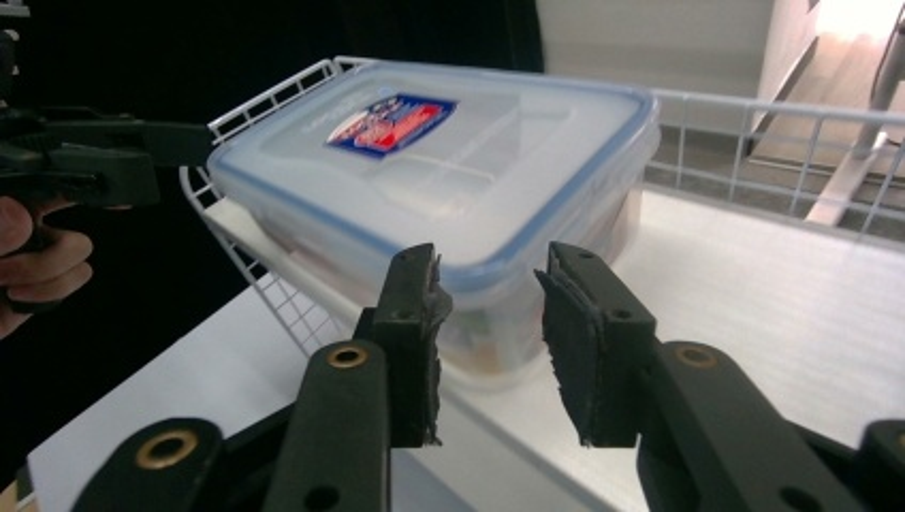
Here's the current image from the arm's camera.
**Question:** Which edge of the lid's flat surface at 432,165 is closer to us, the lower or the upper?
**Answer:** The lower edge

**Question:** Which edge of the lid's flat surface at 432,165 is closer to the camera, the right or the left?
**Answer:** The right edge

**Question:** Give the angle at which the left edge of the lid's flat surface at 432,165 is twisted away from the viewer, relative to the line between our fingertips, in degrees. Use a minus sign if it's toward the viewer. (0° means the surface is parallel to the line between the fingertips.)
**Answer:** 14

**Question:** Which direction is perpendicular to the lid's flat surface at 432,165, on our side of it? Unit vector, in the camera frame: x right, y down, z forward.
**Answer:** (-0.23, -0.70, -0.67)

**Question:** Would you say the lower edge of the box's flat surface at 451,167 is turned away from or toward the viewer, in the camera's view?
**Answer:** Toward the viewer

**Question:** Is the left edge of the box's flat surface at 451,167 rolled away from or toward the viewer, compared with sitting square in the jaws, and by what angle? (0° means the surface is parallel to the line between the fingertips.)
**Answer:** 14° away from the viewer

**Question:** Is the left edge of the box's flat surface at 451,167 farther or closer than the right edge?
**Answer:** Farther

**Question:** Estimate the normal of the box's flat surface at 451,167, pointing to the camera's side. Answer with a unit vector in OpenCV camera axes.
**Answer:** (-0.23, -0.70, -0.67)

